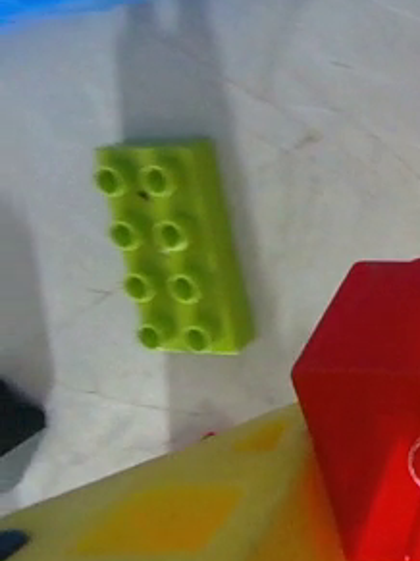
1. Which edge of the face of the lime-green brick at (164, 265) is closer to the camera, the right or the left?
right
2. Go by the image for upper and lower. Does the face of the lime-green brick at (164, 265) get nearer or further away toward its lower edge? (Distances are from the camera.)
further away
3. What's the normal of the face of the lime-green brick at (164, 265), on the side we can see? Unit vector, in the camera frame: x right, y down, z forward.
x=-0.55, y=0.40, z=-0.74
